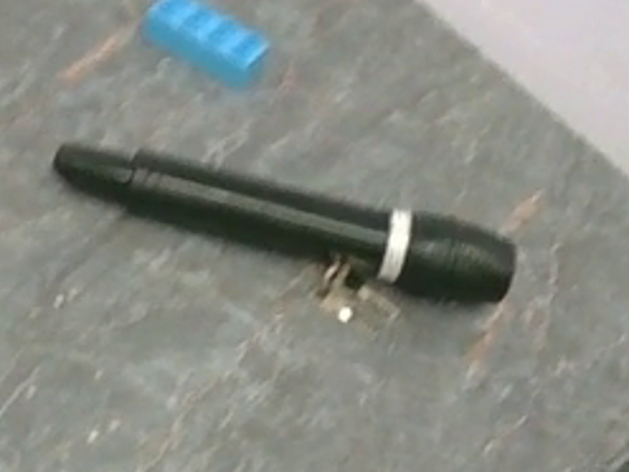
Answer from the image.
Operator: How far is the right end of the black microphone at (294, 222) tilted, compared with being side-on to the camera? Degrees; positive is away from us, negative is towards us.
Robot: 1
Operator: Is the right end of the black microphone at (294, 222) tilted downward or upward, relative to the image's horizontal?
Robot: Down
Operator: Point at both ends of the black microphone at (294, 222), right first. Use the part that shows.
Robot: (512, 279) and (54, 159)
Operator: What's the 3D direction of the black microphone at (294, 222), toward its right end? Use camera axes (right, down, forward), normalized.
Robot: x=0.97, y=0.24, z=0.04
